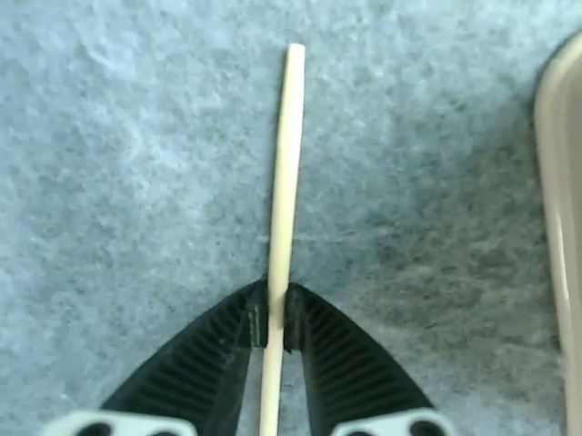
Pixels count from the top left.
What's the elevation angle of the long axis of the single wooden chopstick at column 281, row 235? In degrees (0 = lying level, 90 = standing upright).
2 degrees
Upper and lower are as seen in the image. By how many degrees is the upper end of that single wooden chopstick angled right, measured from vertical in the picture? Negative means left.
4
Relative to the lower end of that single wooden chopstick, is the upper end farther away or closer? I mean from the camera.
Closer
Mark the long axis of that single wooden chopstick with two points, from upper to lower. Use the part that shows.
column 295, row 43 and column 266, row 435
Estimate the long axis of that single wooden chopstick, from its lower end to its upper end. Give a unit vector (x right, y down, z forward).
(0.08, -0.95, -0.30)
